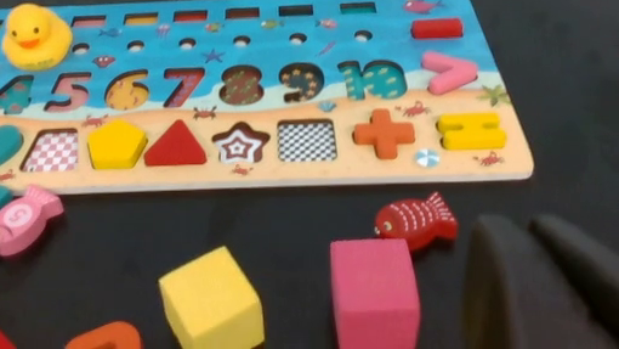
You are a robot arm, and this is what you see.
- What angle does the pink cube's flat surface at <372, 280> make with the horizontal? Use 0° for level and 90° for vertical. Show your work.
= Normal (right, down, forward): x=-0.01, y=-0.64, z=-0.77
Up: x=0.00, y=-0.68, z=-0.74
Result: 3°
